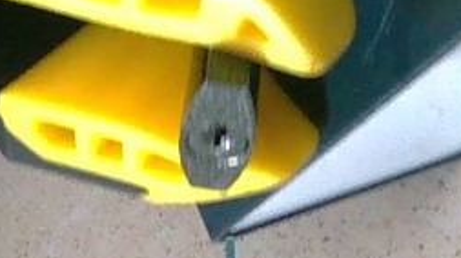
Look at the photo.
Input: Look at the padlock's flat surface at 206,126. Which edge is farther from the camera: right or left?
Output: Left.
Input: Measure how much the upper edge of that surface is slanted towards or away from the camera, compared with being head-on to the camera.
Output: Towards by 44 degrees.
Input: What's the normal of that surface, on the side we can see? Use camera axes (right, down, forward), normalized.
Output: (-0.09, 0.69, -0.72)
